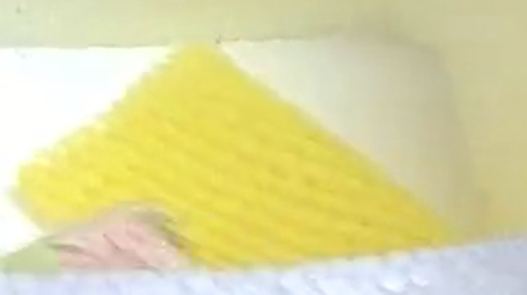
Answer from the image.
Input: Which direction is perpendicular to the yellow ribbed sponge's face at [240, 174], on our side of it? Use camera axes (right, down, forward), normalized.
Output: [-0.05, -0.50, -0.86]
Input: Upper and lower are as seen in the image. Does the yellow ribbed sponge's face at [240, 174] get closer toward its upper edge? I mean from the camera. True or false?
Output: False
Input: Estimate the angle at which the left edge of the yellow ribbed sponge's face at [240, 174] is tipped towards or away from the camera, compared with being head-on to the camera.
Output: Away by 4°
